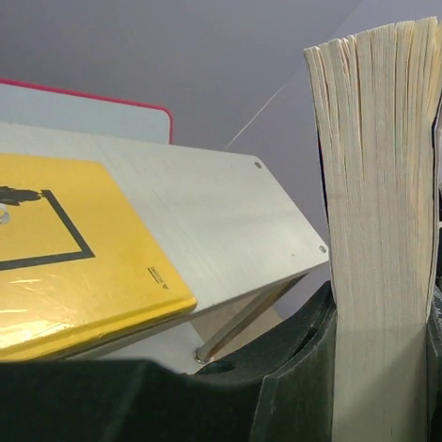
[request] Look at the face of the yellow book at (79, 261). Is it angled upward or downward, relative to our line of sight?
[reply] Up.
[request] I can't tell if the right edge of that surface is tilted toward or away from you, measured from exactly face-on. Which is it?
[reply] Away.
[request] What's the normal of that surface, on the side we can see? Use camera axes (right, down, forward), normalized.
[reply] x=0.57, y=-0.64, z=-0.52
